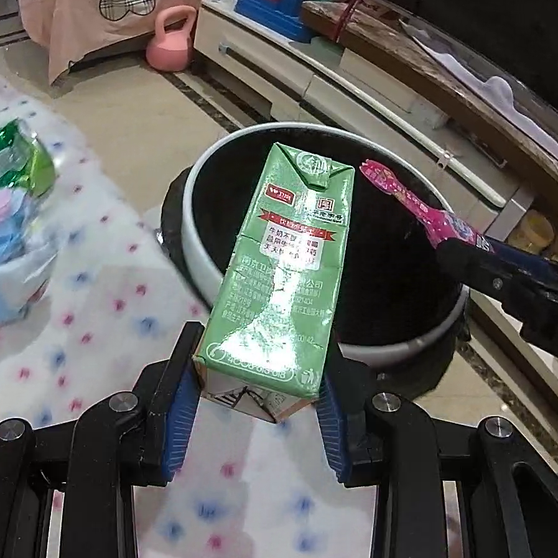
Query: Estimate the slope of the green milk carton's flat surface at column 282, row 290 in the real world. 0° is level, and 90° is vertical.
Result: 10 degrees
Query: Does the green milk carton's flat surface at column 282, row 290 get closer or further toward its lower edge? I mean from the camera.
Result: Closer
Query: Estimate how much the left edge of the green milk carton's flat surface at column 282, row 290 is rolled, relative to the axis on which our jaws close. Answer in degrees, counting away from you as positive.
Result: -5
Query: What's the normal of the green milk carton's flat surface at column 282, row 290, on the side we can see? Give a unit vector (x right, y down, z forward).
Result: (0.16, -0.45, -0.88)
